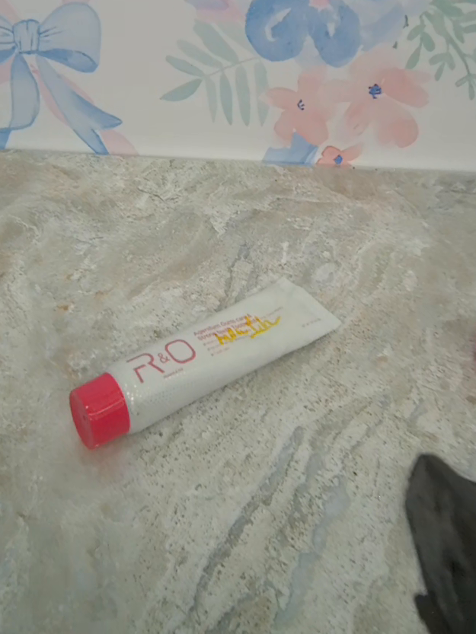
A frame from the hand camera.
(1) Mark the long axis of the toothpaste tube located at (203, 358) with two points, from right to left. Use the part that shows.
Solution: (324, 290) and (76, 428)
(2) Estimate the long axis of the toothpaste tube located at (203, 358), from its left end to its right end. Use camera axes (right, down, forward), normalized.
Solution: x=0.72, y=-0.35, z=0.60
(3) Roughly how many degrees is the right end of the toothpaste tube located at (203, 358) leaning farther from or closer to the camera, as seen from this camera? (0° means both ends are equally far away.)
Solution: 34 degrees farther
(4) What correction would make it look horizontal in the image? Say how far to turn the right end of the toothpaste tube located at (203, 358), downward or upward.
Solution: turn it 29 degrees down
